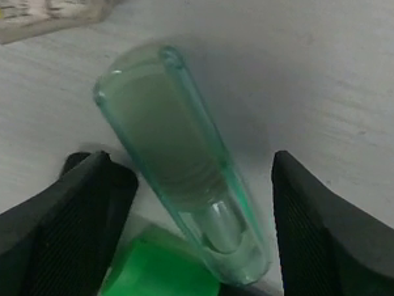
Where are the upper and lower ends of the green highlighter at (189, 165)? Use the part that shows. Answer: (127, 52) and (253, 282)
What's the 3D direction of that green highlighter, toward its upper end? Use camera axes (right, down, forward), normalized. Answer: [-0.42, -0.79, -0.44]
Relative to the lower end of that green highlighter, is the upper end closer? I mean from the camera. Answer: yes
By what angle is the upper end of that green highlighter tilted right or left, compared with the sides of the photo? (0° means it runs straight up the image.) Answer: left by 29 degrees
